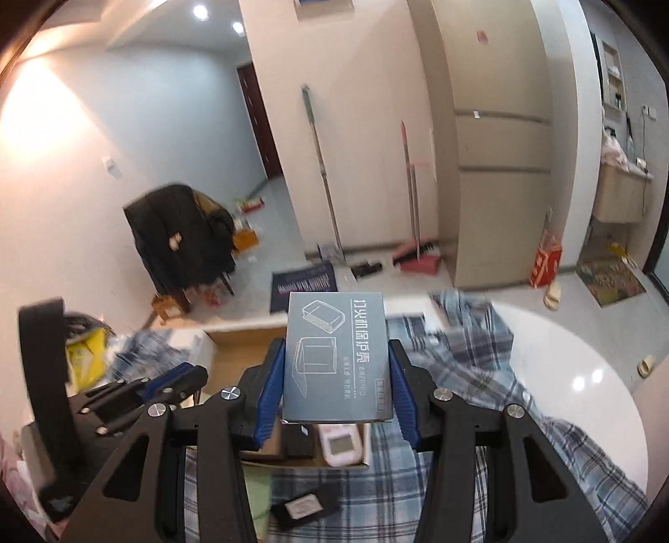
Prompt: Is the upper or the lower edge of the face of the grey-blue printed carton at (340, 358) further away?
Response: upper

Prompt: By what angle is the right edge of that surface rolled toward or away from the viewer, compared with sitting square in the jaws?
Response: 2 deg toward

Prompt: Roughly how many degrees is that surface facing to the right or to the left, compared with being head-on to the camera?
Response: 0 deg

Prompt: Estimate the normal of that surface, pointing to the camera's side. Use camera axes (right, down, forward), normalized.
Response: x=-0.03, y=-0.57, z=-0.82

